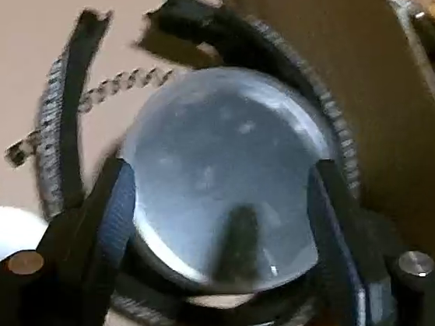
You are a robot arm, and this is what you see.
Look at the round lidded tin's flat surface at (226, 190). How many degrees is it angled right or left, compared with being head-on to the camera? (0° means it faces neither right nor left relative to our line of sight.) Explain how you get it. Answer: Normal (right, down, forward): (0.33, -0.31, -0.89)
Result: 21° right.
